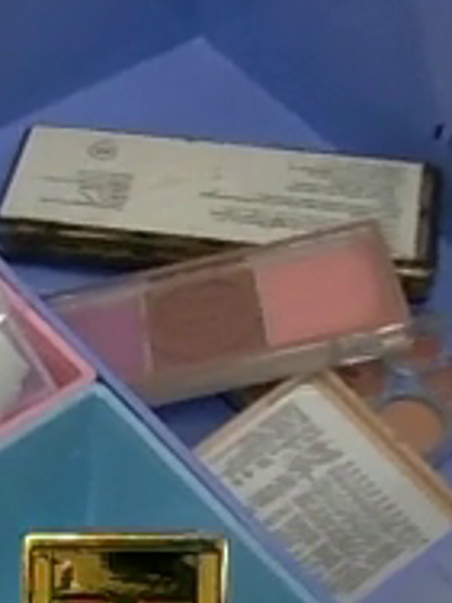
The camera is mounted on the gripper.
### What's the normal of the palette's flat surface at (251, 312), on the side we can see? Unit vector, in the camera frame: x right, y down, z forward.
x=-0.18, y=-0.71, z=-0.68

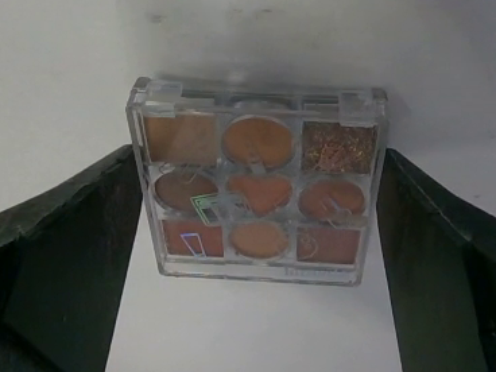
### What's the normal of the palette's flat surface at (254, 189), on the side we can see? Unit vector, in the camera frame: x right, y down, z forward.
x=-0.12, y=0.66, z=-0.74

